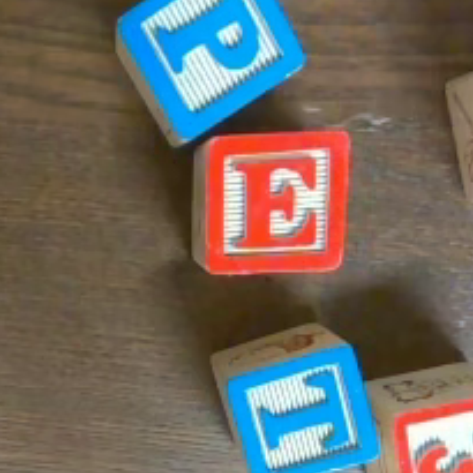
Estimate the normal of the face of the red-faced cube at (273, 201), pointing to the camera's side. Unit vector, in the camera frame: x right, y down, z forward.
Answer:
[0.15, 0.09, -0.99]
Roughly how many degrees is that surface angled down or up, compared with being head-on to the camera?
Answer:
Down by 3 degrees
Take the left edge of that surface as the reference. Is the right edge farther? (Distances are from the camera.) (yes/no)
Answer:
Yes
